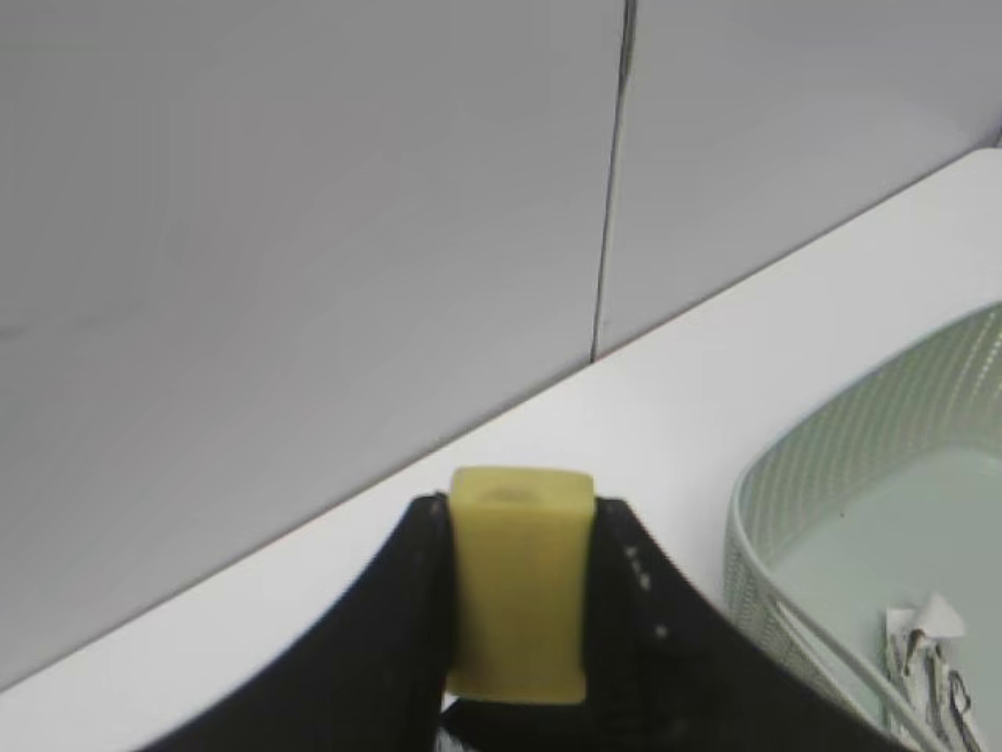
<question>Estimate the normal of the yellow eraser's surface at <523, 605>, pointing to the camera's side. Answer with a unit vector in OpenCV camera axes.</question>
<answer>[-0.07, 0.28, -0.96]</answer>
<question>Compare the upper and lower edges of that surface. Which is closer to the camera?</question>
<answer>The upper edge.</answer>
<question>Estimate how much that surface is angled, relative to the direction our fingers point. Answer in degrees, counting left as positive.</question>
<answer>4</answer>
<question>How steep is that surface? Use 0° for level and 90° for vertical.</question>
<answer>58 degrees.</answer>
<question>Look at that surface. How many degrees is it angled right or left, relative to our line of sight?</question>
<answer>3 degrees left.</answer>
